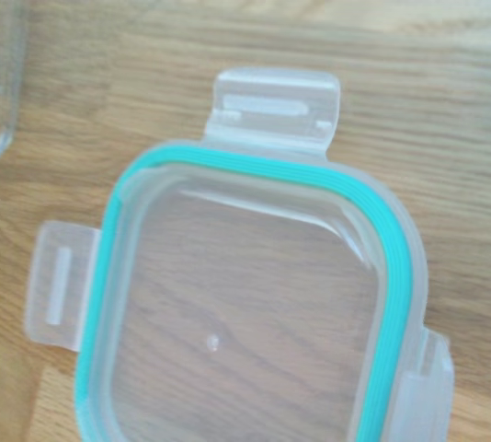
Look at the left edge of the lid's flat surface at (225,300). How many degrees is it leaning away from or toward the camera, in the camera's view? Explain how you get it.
Normal (right, down, forward): (-0.41, -0.01, -0.91)
Result: 27 degrees away from the camera

